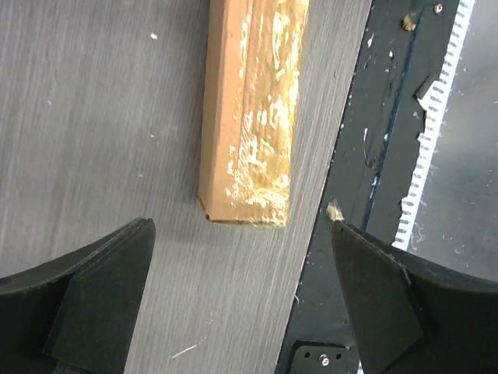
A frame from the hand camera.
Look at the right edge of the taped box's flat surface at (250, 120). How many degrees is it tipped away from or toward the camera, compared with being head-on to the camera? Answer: 15° away from the camera
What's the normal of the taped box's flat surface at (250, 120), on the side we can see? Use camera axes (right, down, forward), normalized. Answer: [0.25, 0.12, -0.96]
